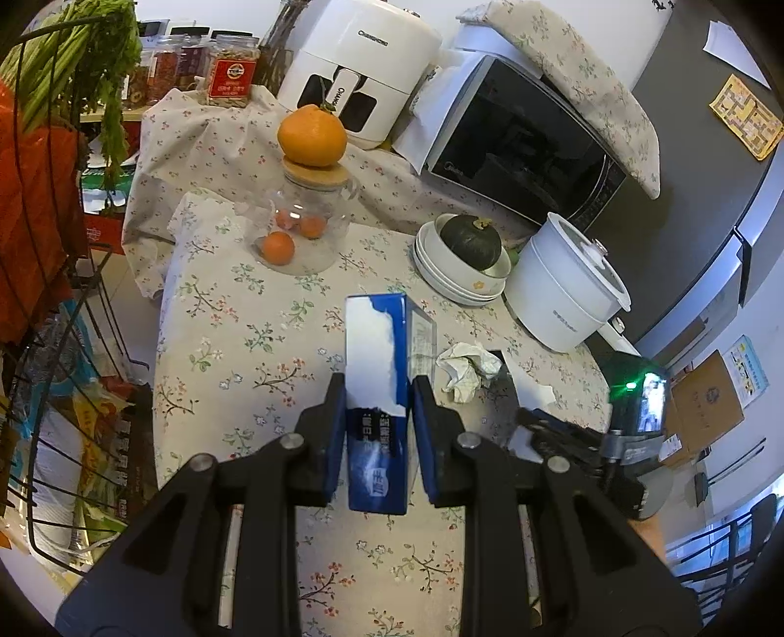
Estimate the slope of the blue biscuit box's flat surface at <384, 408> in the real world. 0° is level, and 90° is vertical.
48 deg.

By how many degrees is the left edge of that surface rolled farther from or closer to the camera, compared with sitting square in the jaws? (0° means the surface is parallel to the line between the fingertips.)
Farther from the camera by 13 deg.

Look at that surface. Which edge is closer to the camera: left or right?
The right edge.

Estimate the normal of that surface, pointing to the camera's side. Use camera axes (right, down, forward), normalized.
[-0.17, -0.14, -0.98]

